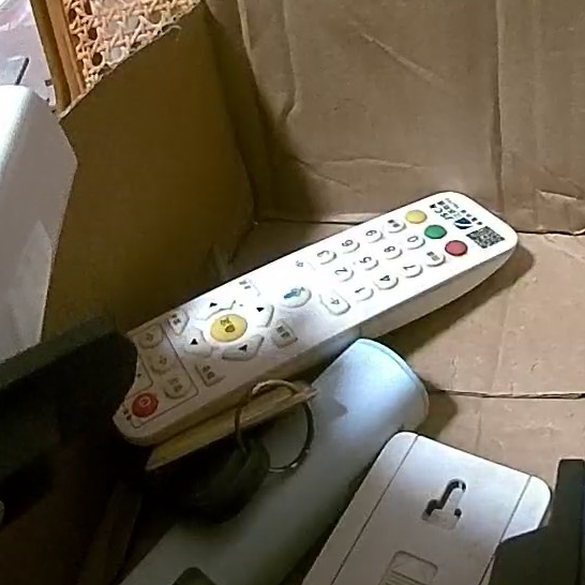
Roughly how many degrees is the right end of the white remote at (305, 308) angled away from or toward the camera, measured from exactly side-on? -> 19 deg away from the camera.
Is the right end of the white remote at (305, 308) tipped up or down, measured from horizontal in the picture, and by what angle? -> 25 deg up.
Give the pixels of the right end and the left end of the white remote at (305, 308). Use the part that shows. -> (509, 217) and (108, 408)
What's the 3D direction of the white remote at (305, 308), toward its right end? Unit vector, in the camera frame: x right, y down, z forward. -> [0.88, -0.39, 0.29]
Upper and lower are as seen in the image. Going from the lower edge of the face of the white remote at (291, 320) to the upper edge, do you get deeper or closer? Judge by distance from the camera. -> Deeper.
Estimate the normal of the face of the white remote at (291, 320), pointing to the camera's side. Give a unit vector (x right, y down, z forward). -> [-0.11, -0.74, -0.67]
